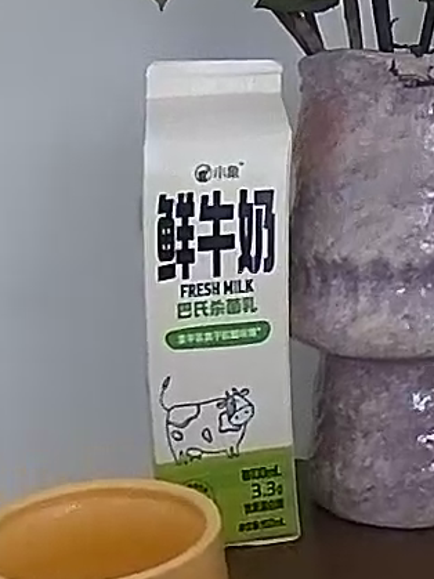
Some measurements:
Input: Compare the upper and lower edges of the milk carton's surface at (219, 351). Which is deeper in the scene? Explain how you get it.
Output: Normal (right, down, forward): x=0.11, y=0.14, z=-0.98
Result: Lower.
